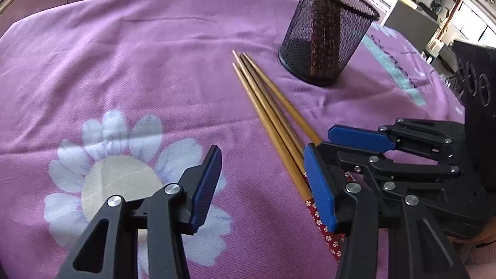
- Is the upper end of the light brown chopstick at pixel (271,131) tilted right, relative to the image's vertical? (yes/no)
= No.
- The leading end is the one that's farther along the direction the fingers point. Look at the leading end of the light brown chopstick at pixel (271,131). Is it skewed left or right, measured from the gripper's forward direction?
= Left.
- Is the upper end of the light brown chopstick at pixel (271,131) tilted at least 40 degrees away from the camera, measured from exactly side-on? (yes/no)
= No.
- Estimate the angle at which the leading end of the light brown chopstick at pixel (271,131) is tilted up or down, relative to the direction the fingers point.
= 37 degrees up.
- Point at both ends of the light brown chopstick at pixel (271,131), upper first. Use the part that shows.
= (234,63) and (309,199)
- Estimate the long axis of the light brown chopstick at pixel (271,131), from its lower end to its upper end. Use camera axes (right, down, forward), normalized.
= (-0.39, -0.82, 0.41)
